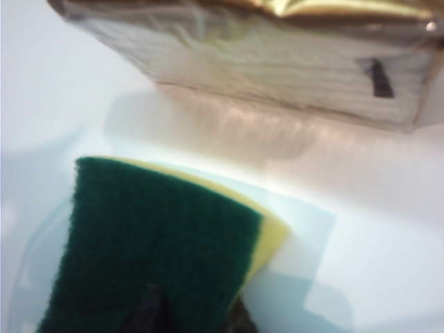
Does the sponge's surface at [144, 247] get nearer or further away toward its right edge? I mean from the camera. Nearer.
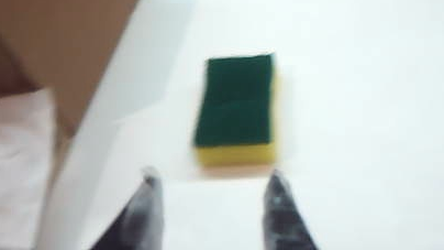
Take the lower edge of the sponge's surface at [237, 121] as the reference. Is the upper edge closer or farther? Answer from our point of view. Farther.
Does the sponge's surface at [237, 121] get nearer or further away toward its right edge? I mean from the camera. Nearer.
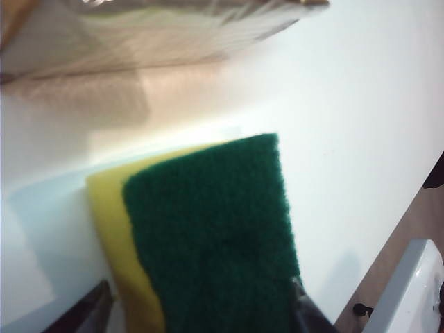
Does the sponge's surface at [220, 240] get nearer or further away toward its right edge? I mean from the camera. Further away.
